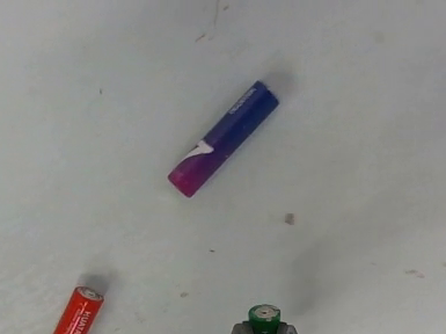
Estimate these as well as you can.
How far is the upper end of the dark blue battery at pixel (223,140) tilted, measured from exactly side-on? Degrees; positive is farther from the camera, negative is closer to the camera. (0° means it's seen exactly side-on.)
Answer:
4
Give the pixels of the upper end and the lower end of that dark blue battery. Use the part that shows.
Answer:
(270,91) and (177,188)
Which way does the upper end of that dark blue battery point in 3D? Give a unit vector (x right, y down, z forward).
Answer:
(0.70, -0.71, 0.03)
